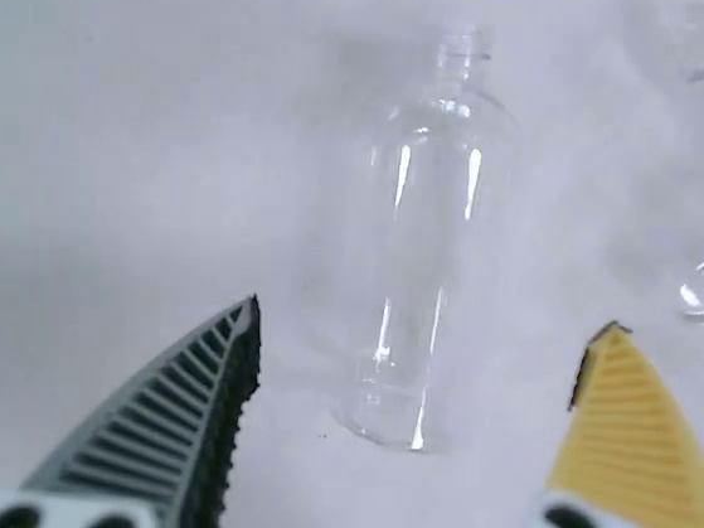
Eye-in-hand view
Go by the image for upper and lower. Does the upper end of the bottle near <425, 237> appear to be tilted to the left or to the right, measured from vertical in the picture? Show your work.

Ends: upper <467, 26>; lower <385, 444>
Result: Right.

